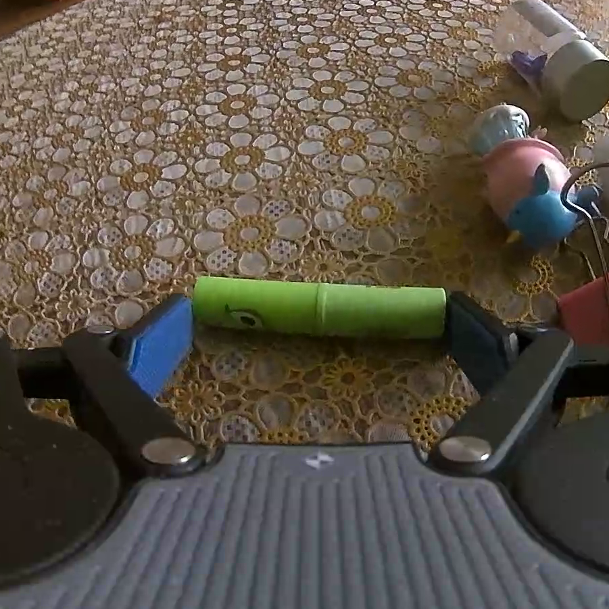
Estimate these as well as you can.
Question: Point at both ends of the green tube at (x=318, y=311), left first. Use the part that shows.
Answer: (x=191, y=297) and (x=446, y=319)

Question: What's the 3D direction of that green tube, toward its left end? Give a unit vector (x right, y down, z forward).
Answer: x=-0.98, y=-0.09, z=0.16

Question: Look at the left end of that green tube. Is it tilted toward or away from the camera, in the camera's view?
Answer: Away

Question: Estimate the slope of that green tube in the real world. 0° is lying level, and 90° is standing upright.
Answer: 0 degrees

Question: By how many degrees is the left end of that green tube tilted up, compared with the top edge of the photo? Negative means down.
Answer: 5

